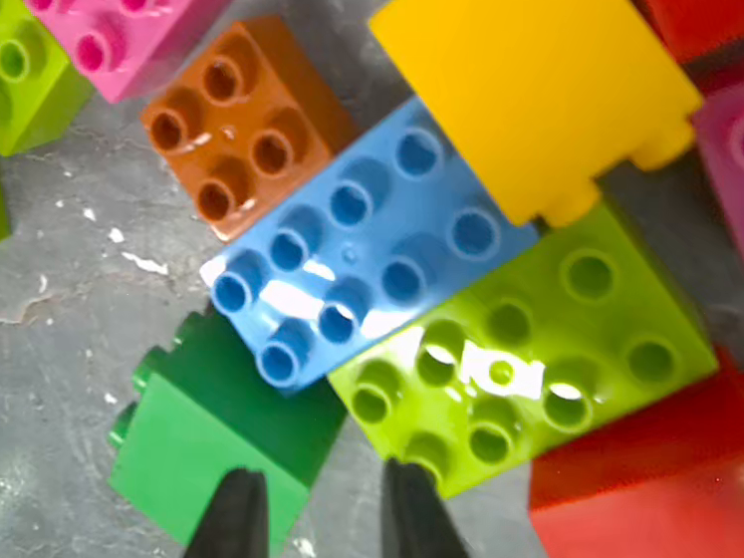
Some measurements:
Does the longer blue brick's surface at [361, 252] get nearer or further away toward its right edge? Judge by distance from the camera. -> nearer
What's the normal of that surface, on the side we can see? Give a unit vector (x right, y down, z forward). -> x=-0.33, y=0.34, z=-0.88
